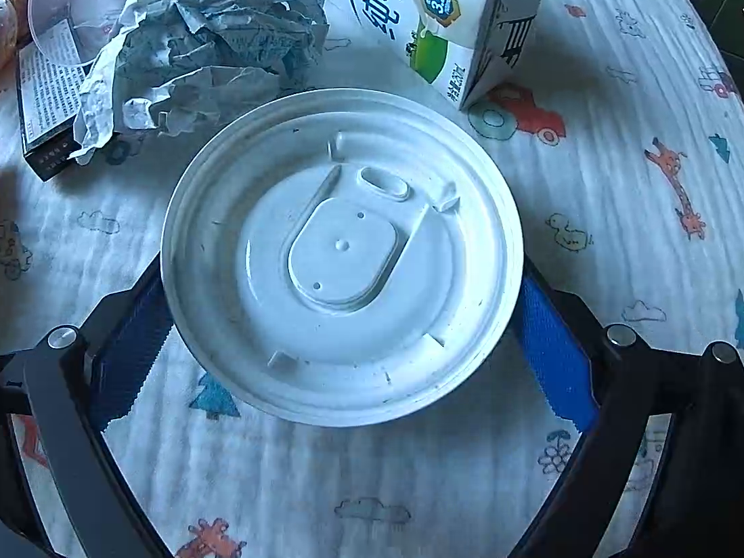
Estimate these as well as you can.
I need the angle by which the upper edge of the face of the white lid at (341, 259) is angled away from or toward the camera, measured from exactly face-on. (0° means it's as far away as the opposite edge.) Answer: away from the camera by 20°
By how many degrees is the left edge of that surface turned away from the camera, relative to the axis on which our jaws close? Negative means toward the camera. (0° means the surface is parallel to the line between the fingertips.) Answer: 2
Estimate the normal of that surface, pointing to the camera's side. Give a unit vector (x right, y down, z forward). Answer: (0.05, -0.29, -0.96)
